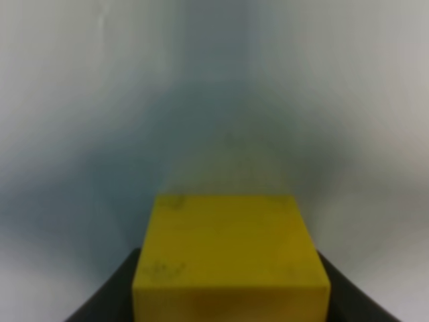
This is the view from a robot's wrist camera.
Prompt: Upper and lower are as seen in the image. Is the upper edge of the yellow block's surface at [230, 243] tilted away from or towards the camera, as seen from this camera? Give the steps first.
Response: Normal (right, down, forward): [0.02, -0.89, -0.45]
Result: Away from the camera.

